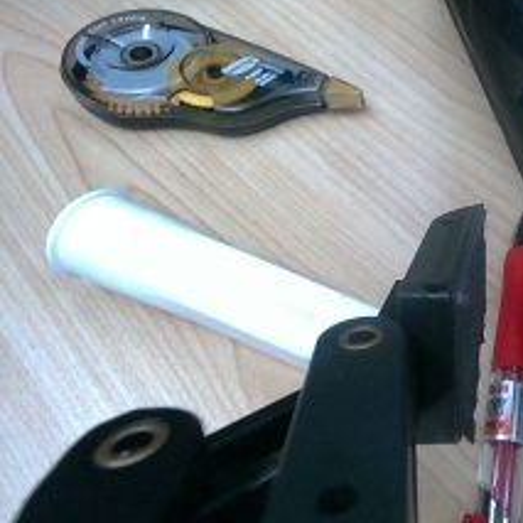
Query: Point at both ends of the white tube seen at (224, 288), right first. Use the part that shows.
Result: (362, 342) and (53, 220)
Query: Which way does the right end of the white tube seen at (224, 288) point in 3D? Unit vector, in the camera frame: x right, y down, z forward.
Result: x=0.81, y=0.35, z=-0.46
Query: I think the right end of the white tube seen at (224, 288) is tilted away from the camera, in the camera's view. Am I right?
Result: no
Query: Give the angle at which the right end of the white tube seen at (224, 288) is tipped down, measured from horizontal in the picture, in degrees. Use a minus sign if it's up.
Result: 21
